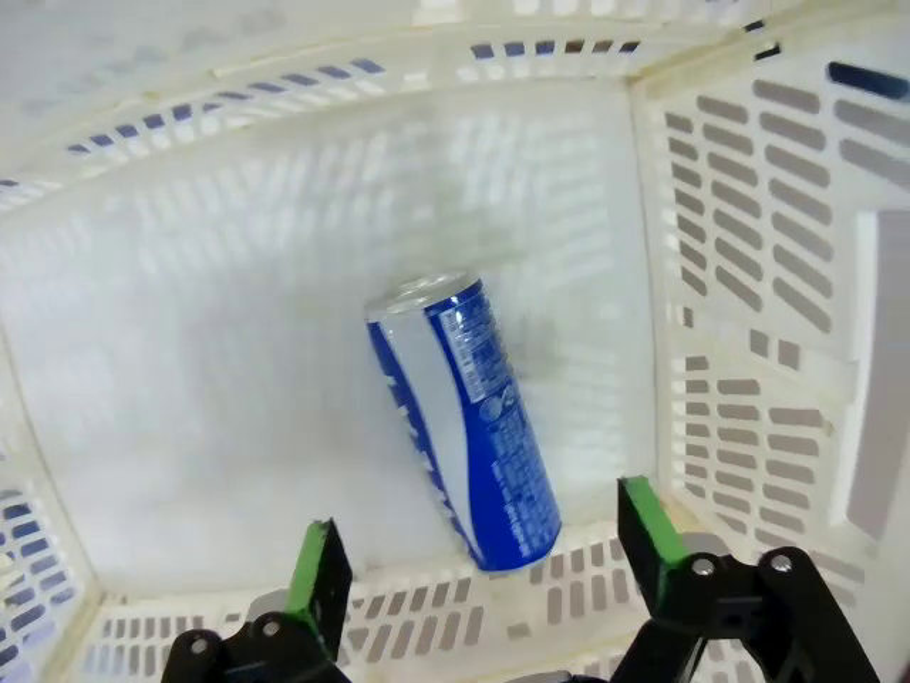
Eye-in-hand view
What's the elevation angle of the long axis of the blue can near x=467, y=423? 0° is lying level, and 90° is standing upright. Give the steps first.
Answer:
Ends: upper x=412, y=281; lower x=523, y=566
Axis, lower to upper (right, down, forward): (-0.34, -0.90, -0.26)
Up: (0.12, 0.24, -0.96)
Result: 0 degrees
